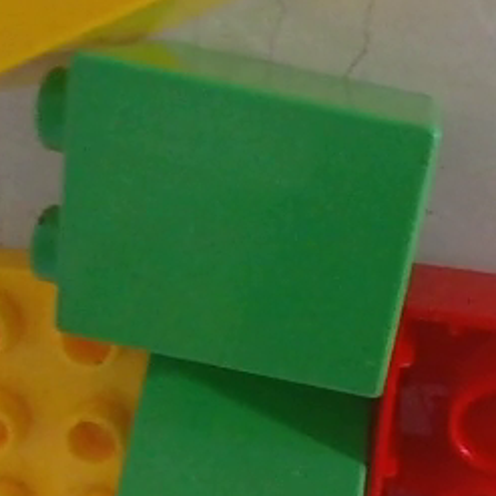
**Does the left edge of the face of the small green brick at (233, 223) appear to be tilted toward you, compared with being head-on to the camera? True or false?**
False

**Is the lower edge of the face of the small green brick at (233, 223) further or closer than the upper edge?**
Further

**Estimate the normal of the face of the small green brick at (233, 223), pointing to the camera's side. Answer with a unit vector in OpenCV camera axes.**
[-0.22, 0.28, -0.93]

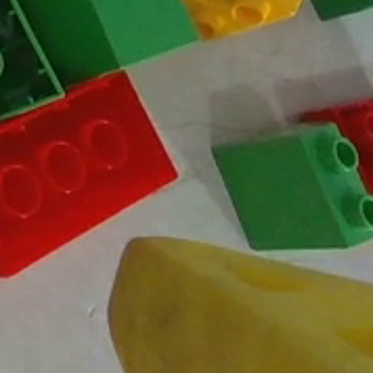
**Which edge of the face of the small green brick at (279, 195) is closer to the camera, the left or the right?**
The right edge

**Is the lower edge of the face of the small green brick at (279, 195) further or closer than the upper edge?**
Further

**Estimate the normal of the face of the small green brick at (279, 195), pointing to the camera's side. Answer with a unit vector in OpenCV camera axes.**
[-0.60, 0.24, -0.77]

